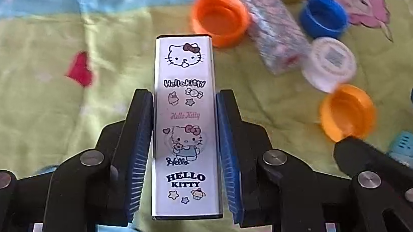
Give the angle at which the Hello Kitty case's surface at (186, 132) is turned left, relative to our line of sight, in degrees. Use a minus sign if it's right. -2
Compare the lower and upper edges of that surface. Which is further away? Upper.
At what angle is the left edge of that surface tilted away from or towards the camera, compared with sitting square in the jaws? 1° towards.
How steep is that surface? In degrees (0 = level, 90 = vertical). 8°.
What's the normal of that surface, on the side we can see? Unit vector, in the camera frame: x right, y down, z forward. [0.09, -0.29, -0.95]
